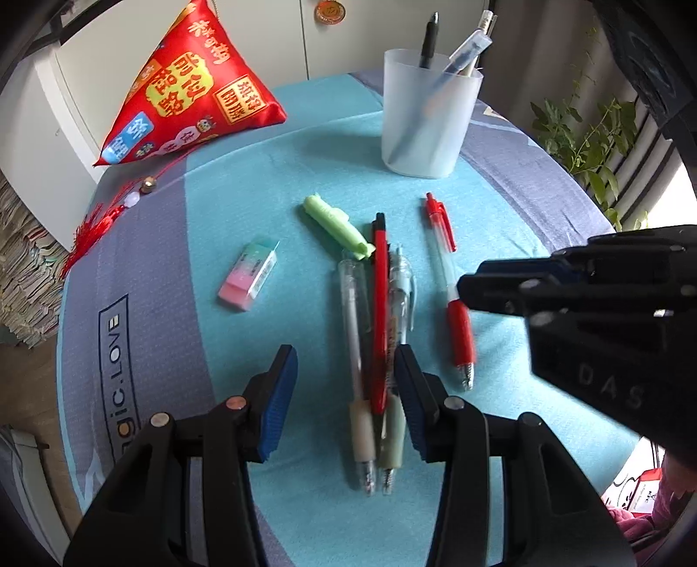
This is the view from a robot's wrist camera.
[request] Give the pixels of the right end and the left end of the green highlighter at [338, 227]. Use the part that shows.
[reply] [370, 256] and [306, 198]
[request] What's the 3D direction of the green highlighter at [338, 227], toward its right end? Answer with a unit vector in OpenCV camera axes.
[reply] [0.62, 0.66, -0.44]
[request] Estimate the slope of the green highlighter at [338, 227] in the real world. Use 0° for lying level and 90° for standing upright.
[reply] 4 degrees
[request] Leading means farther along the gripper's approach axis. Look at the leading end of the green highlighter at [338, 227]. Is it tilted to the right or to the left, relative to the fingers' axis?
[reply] left
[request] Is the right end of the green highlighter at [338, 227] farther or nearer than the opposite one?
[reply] nearer
